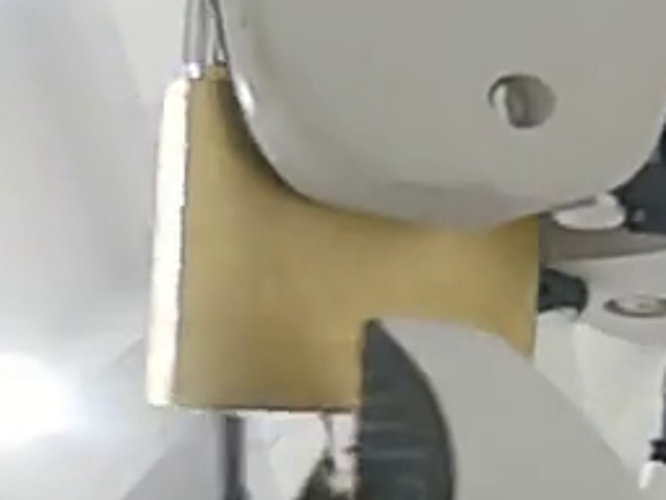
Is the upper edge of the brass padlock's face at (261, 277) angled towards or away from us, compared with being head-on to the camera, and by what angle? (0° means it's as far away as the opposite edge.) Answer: Towards us by 5°
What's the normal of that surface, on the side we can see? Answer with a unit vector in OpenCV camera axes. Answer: [0.04, 0.07, -1.00]
